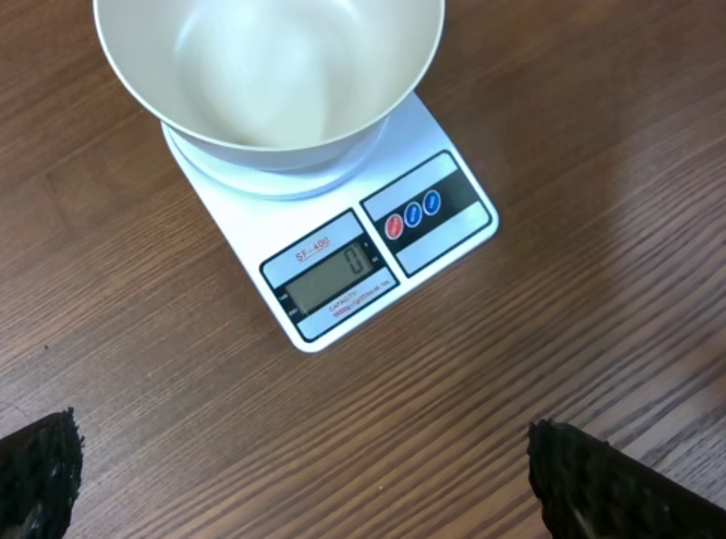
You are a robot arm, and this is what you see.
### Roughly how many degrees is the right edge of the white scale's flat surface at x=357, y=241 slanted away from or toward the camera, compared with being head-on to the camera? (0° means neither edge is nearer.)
away by 10 degrees

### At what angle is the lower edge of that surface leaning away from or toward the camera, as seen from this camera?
toward by 9 degrees

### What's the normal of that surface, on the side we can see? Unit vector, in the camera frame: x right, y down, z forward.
[0.19, -0.10, -0.98]

